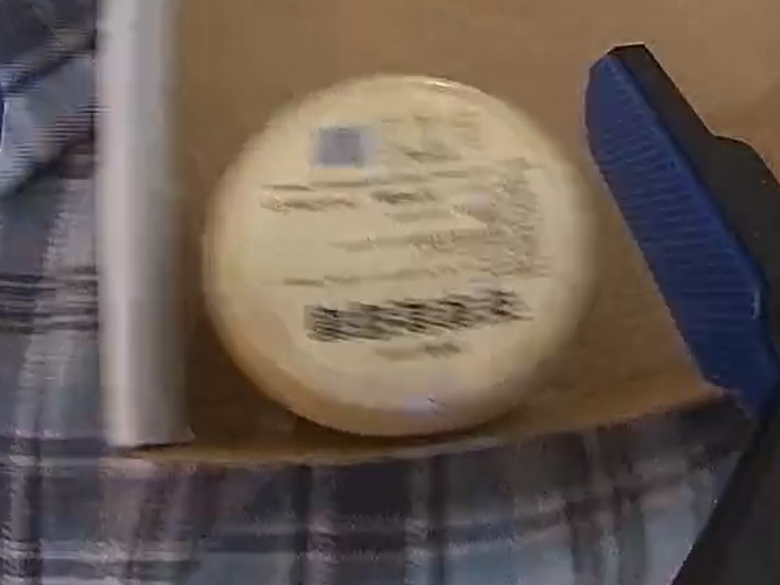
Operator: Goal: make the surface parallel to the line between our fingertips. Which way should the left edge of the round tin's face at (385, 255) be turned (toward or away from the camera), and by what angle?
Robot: Turn it toward the camera by 2 deg.
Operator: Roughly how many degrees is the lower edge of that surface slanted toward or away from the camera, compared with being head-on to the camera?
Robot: Toward by 12 deg.
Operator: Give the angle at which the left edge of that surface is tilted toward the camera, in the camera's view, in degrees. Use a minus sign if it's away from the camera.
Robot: 4
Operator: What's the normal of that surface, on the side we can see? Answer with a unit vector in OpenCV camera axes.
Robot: [0.08, -0.16, -0.98]
